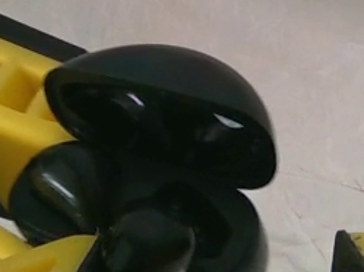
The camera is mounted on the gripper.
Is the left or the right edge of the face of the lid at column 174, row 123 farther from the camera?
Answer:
left
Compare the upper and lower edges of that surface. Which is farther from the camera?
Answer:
lower
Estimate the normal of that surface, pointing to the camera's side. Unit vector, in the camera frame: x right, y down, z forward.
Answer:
(-0.42, 0.63, -0.65)
